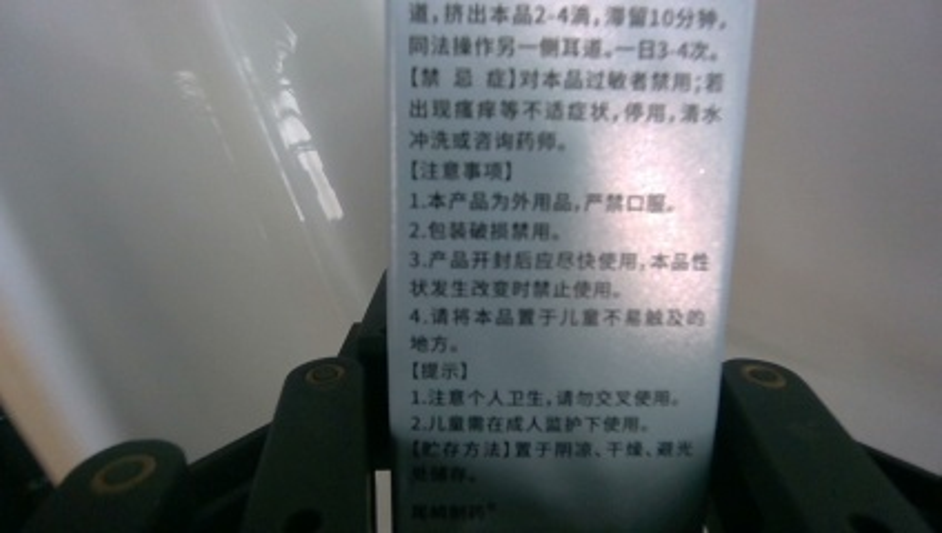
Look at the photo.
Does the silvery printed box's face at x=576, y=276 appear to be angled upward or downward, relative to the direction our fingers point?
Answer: up
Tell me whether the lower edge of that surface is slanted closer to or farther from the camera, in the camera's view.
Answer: farther
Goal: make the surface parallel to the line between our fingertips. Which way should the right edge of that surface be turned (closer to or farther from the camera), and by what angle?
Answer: 0 degrees
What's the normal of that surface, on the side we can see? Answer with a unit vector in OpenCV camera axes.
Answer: [0.00, 0.14, -0.99]
